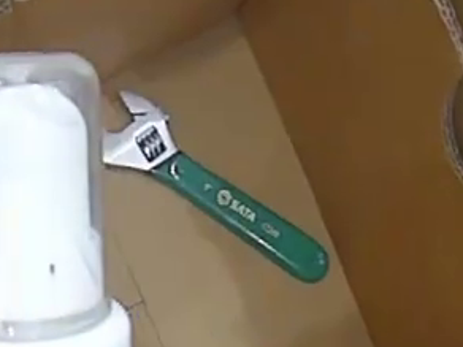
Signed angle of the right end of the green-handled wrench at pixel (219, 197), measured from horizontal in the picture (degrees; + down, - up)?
36
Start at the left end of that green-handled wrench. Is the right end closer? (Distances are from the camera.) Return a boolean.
False
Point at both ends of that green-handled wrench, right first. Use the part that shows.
(326, 277) and (108, 117)
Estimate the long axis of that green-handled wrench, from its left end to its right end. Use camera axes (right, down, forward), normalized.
(0.80, 0.58, 0.16)
